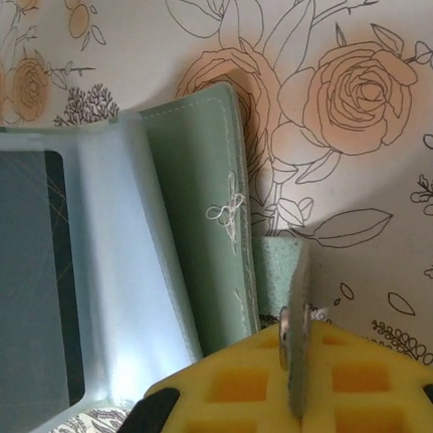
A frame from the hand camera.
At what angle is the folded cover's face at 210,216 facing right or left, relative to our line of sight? 43° left
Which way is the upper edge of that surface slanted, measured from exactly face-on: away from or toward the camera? toward the camera
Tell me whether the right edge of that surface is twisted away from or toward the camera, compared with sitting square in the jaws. toward the camera
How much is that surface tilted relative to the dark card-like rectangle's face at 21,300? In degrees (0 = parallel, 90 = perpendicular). 86°
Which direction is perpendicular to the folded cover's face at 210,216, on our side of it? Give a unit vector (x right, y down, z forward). (-0.67, 0.13, -0.73)
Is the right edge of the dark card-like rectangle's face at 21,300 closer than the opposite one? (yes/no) no
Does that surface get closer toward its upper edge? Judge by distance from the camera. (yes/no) yes
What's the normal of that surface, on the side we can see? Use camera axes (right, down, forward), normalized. (0.70, 0.08, -0.71)
